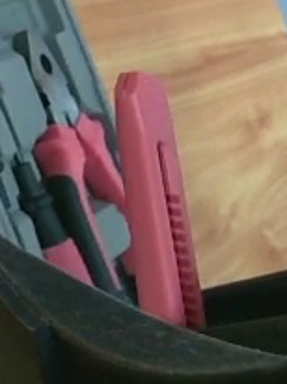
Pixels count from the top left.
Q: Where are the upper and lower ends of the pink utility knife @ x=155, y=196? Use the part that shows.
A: x=135, y=72 and x=175, y=328
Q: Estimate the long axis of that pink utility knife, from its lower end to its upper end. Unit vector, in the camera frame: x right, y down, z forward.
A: x=-0.12, y=-0.93, z=-0.35
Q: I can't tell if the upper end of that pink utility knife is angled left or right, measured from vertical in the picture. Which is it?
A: Left
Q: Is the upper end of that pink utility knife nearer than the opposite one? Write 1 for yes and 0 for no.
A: 1
